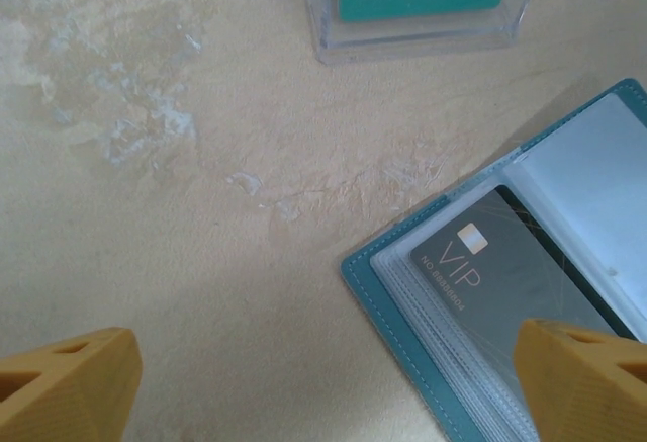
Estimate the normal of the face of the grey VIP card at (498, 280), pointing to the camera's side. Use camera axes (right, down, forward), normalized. [0.05, -0.21, -0.98]
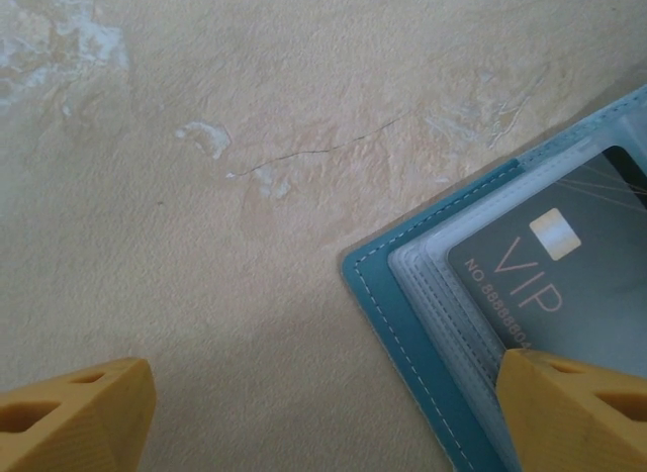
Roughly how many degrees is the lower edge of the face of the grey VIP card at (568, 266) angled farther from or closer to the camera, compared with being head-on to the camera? 2 deg closer to the camera
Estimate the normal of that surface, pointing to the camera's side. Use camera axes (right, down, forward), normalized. [-0.01, -0.10, -1.00]
